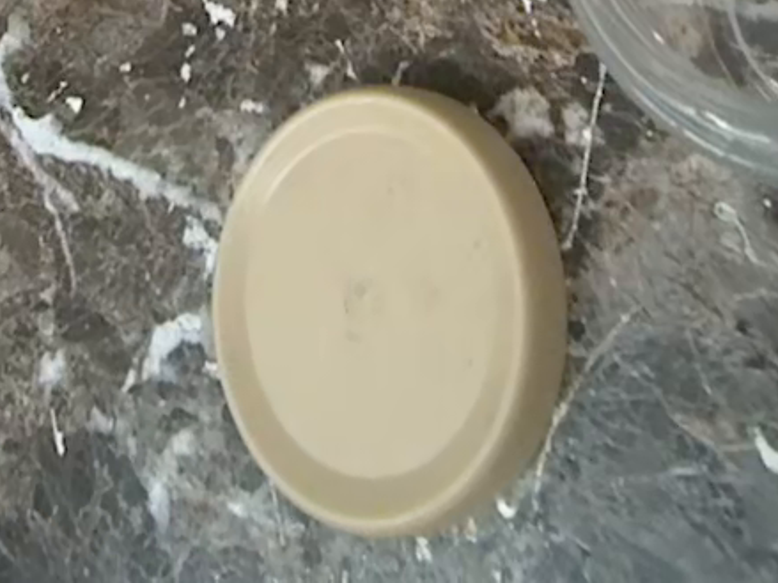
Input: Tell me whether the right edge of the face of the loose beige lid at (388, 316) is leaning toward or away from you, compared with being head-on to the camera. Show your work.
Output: Normal (right, down, forward): x=-0.41, y=0.02, z=-0.91
Result: toward me
